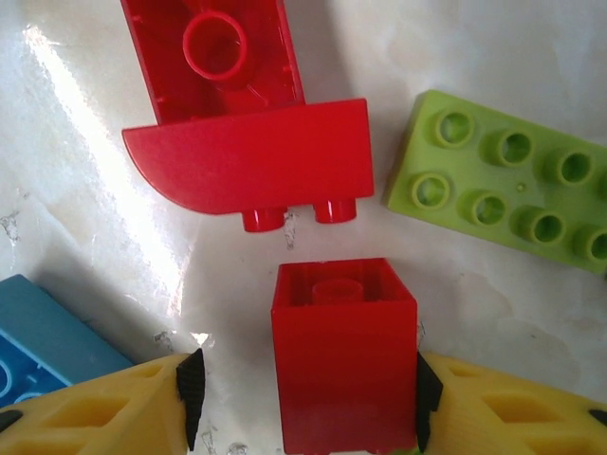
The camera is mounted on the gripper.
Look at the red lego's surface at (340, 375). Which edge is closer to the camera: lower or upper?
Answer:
the upper edge
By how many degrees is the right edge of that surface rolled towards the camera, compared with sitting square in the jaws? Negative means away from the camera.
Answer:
1
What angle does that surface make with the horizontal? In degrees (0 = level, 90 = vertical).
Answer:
2 degrees
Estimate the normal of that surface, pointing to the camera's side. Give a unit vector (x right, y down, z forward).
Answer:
[-0.01, 0.18, -0.98]
